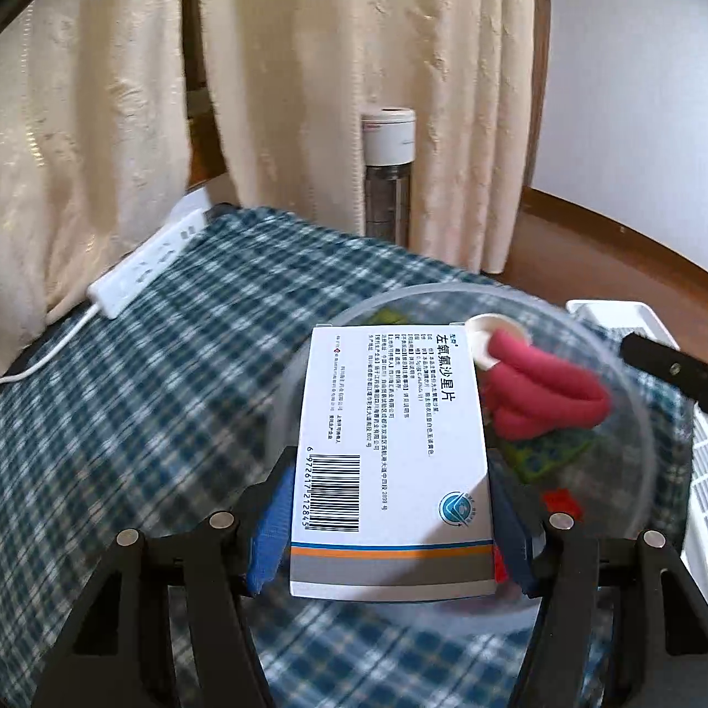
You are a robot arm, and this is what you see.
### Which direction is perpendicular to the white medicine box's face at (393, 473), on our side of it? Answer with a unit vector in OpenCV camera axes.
[-0.09, -0.58, -0.81]

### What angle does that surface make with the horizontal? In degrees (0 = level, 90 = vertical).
6 degrees.

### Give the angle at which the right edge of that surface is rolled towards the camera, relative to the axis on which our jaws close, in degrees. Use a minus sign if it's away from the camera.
1

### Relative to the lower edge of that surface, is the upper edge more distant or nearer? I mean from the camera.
More distant.

